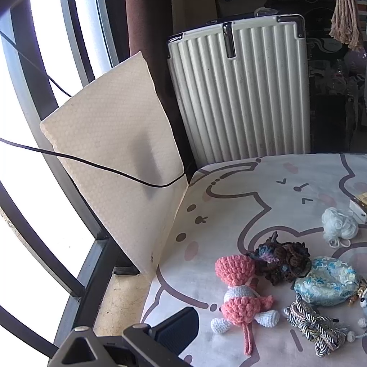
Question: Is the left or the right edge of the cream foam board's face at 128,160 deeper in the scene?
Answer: Right.

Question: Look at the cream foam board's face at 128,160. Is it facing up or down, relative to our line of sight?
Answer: Up.

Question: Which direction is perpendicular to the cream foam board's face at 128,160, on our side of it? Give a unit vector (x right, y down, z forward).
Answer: [0.90, -0.09, -0.43]

